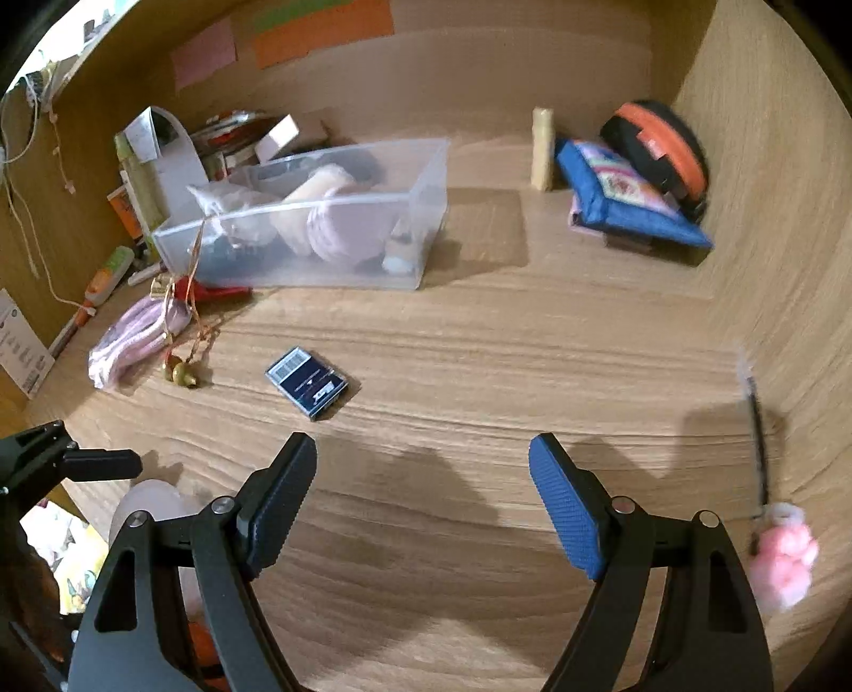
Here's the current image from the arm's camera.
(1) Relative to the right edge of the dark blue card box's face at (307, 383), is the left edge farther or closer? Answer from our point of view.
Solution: Farther.
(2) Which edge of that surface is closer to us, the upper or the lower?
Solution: Lower.
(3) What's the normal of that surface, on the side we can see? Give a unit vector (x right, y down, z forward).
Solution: x=-0.09, y=-0.68, z=-0.73
